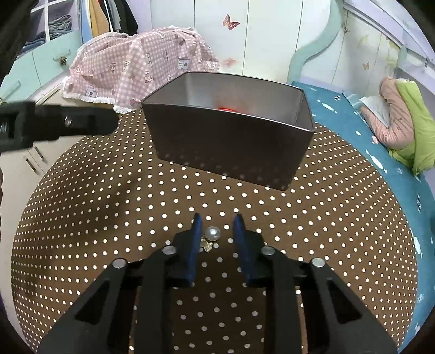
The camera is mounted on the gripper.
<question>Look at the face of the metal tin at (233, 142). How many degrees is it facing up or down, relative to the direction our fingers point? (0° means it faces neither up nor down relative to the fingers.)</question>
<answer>36 degrees down.</answer>
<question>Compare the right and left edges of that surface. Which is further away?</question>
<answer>The left edge.</answer>
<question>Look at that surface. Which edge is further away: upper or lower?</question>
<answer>The lower edge.</answer>
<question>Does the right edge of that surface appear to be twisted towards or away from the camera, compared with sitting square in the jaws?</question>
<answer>Towards the camera.</answer>
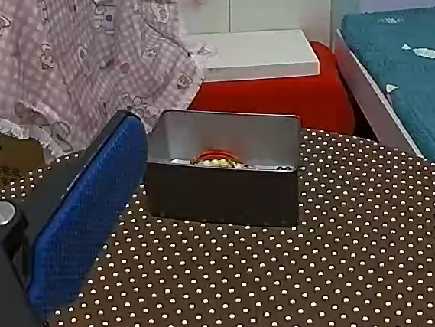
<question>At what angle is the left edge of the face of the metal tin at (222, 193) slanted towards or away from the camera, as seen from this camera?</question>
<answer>13 degrees away from the camera.</answer>
